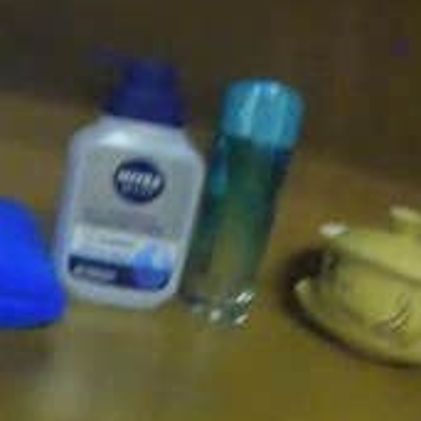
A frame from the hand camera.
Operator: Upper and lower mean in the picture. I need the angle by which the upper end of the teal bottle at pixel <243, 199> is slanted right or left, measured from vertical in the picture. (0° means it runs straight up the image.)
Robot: 14 deg right
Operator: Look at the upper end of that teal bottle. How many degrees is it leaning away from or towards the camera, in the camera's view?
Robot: 13 deg towards the camera
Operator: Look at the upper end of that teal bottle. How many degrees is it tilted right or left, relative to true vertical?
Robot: 1 deg left
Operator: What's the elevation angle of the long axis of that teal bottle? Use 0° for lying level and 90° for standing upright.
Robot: 89 deg
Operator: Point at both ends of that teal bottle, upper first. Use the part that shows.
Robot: <269, 80> and <208, 320>
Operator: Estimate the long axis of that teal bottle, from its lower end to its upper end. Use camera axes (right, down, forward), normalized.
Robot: x=0.24, y=-0.94, z=-0.25
